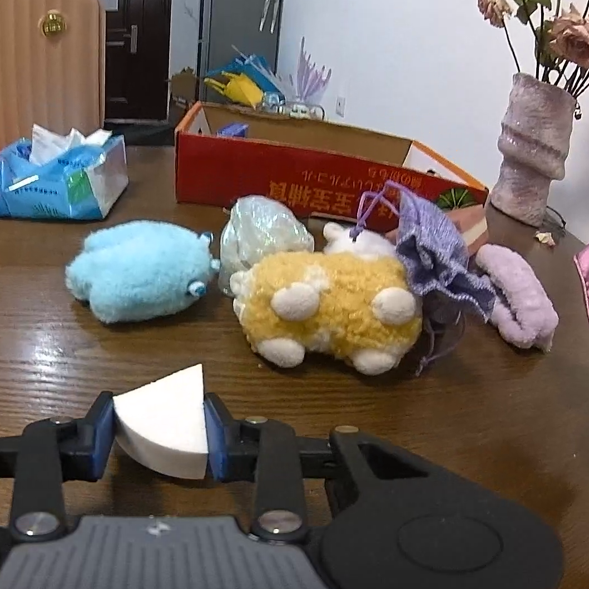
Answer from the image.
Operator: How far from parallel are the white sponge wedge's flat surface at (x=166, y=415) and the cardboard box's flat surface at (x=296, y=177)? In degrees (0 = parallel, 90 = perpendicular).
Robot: 90 deg
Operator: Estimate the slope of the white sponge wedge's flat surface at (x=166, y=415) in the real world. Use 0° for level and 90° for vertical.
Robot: 2 deg
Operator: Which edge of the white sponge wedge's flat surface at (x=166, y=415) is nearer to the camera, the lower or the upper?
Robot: lower
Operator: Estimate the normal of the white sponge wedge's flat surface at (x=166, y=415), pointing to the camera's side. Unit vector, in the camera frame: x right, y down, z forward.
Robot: [0.21, -0.81, -0.56]
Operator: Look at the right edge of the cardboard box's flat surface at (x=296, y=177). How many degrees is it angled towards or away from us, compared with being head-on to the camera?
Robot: 8 deg away
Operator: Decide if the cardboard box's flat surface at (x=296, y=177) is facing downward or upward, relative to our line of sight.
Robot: down
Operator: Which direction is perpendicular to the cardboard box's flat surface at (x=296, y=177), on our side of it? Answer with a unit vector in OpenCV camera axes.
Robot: [0.10, 0.58, -0.81]
